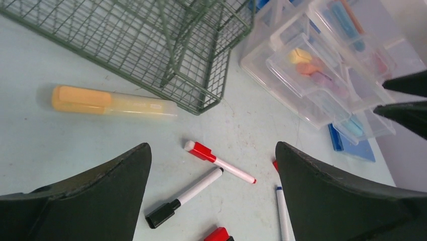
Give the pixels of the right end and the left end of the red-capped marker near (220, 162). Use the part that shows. (255, 182) and (186, 143)
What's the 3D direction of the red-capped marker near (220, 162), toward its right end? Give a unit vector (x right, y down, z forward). [0.75, 0.50, 0.43]
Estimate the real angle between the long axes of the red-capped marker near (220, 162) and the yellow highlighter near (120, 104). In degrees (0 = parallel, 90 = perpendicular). 29 degrees
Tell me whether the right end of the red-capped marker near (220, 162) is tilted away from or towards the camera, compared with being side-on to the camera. Away
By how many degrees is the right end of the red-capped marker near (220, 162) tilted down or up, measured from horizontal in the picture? Down by 29 degrees
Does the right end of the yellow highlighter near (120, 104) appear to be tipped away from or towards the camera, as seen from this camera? Away
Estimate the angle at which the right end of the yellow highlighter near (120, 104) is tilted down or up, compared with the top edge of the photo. Down by 5 degrees
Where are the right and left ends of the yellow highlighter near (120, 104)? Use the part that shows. (177, 110) and (51, 98)
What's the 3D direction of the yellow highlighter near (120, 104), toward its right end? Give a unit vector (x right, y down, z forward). [0.77, 0.05, 0.64]
